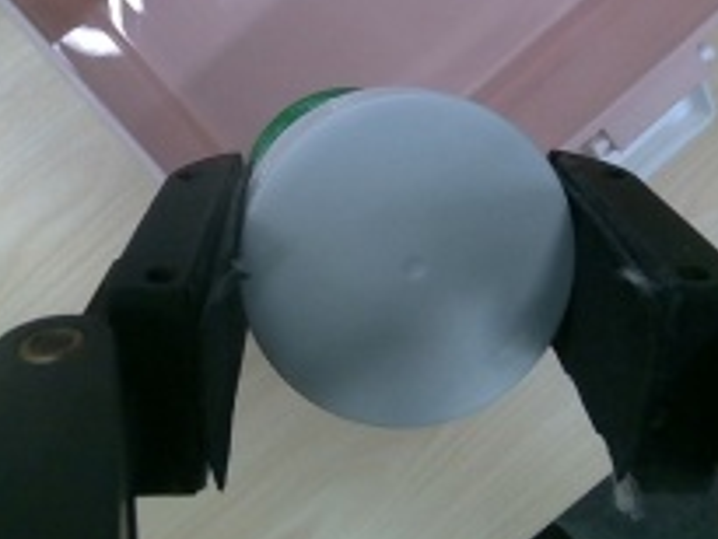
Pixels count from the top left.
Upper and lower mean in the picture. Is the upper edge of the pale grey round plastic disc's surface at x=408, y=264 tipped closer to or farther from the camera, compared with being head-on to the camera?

Closer to the camera

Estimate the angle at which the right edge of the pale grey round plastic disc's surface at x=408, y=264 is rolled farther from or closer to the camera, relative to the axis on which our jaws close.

Farther from the camera by 3 deg

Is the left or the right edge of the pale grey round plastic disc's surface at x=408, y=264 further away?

The right edge

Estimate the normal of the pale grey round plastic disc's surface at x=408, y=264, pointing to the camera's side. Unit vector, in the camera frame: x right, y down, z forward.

[0.10, 0.24, -0.97]

